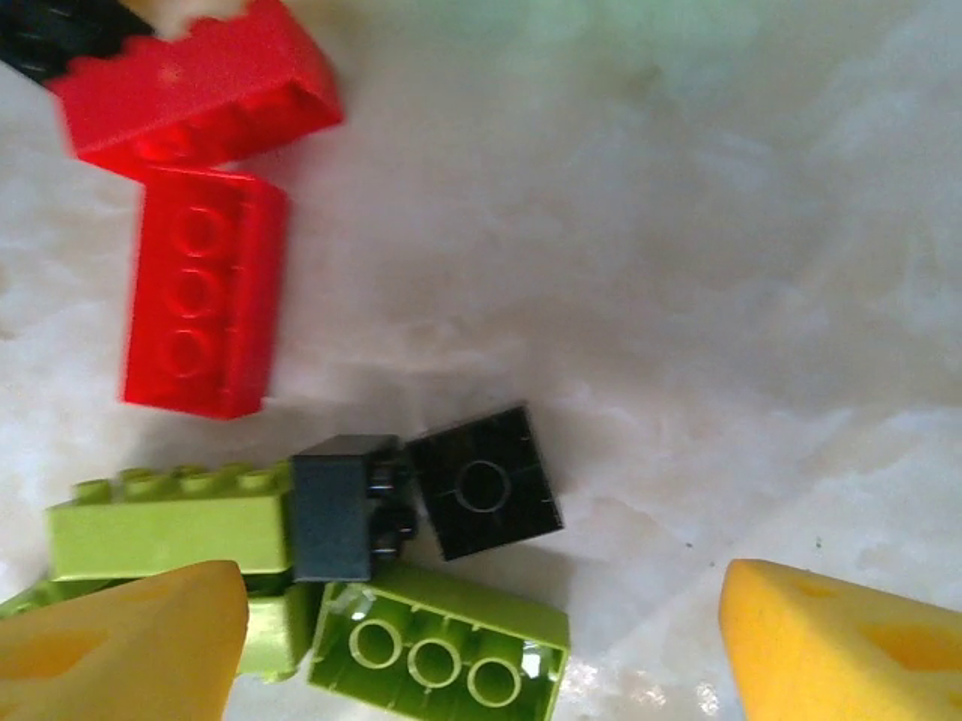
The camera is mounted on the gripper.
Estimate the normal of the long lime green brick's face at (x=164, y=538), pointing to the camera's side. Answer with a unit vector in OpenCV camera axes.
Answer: [-0.12, 0.03, -0.99]
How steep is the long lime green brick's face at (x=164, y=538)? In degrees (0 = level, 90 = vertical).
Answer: 0 degrees
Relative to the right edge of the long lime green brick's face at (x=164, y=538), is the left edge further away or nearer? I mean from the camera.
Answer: Further away
